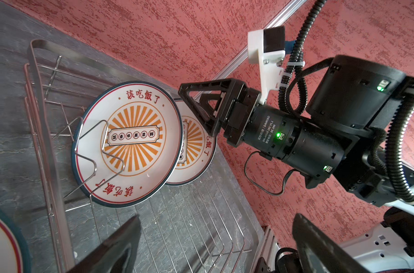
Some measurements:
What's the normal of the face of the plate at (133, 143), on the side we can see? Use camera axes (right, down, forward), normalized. [-0.22, -0.23, -0.95]
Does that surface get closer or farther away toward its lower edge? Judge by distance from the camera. closer
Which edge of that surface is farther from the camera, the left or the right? left
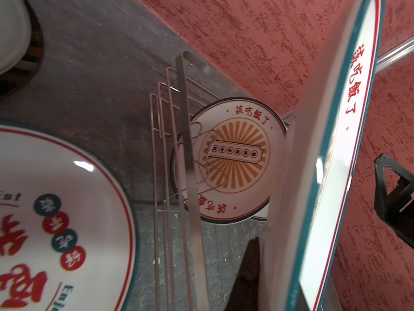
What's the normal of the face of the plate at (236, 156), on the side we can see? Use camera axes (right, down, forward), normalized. [-0.41, -0.34, -0.85]
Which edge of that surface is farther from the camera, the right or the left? left
